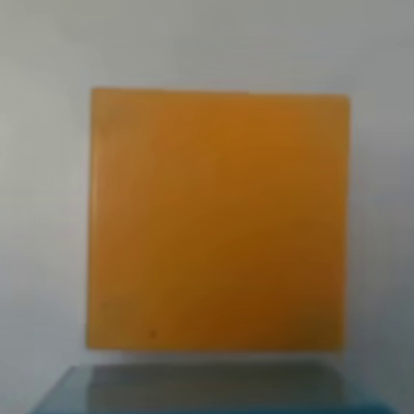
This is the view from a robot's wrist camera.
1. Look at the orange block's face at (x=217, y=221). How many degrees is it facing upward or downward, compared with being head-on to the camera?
Upward by 2 degrees.
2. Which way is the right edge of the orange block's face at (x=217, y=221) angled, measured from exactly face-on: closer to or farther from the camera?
Farther from the camera.
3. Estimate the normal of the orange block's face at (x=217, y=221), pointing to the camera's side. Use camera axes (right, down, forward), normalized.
[0.14, -0.05, -0.99]
